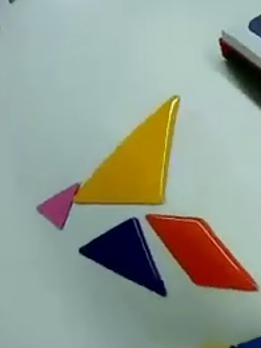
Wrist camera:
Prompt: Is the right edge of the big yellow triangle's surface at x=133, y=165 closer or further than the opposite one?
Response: closer

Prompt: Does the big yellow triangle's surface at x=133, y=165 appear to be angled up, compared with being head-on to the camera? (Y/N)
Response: Y

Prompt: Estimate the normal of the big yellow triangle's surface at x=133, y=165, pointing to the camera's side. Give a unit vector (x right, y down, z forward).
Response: (-0.49, -0.26, -0.83)

